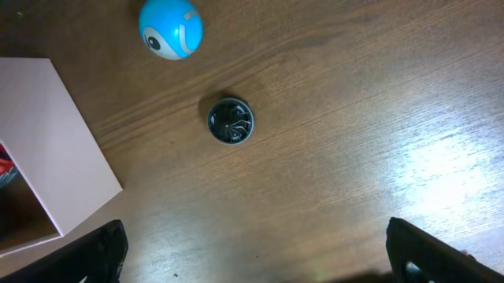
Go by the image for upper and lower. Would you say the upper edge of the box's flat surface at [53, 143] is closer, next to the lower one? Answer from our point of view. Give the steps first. Normal (right, down, forward): [0.92, -0.35, -0.18]
Result: No.
